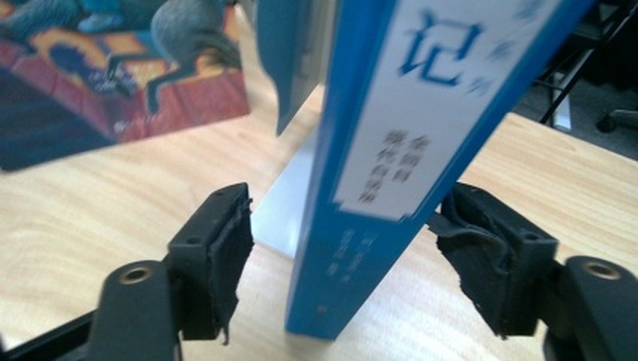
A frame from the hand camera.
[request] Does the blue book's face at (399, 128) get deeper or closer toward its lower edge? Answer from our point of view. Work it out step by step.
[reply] Normal (right, down, forward): x=-0.09, y=0.75, z=-0.65
Result: Deeper.
